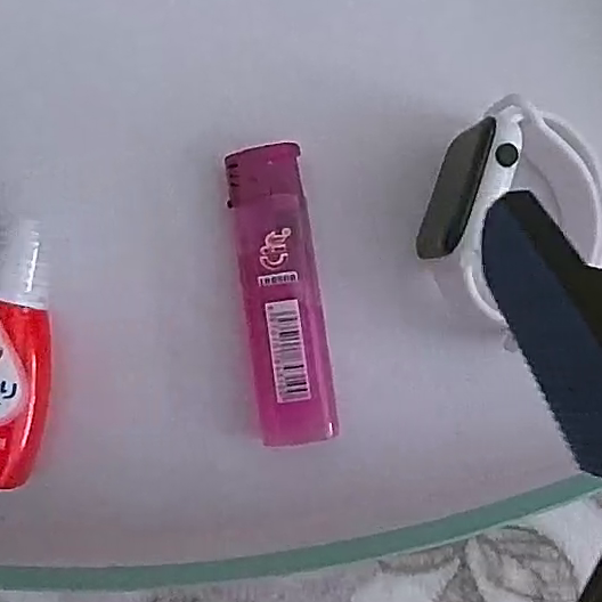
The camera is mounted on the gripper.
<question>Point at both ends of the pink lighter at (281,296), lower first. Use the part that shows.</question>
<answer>(302,446) and (260,144)</answer>
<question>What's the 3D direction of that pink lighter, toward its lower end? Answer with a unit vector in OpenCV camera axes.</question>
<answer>x=0.15, y=0.99, z=-0.04</answer>
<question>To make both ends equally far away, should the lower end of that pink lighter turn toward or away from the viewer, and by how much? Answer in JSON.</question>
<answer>{"turn": "away", "degrees": 3}</answer>
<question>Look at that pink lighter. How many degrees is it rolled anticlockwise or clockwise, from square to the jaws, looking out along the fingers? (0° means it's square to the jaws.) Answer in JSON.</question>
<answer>{"direction": "anticlockwise", "degrees": 9}</answer>
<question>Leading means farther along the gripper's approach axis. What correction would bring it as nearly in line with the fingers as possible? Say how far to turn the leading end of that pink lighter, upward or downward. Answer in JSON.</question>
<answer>{"turn": "down", "degrees": 48}</answer>
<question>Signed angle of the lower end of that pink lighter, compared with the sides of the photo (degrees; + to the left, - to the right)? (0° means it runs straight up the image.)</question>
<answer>-8</answer>
